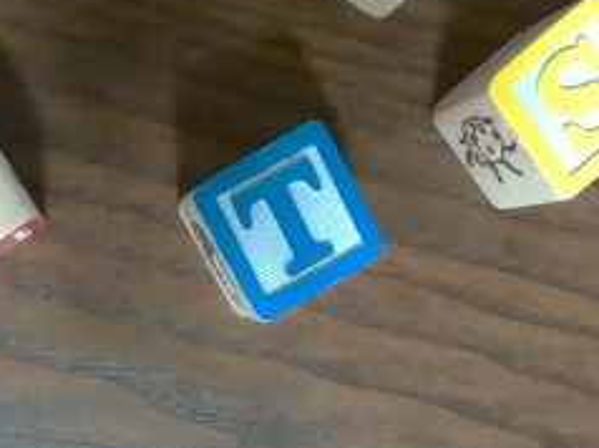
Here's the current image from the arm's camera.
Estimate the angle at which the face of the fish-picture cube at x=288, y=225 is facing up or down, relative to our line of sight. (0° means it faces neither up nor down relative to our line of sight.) 4 degrees up.
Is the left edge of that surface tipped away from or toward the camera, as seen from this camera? Toward.
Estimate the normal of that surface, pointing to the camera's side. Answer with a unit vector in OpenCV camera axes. x=0.21, y=-0.06, z=-0.97
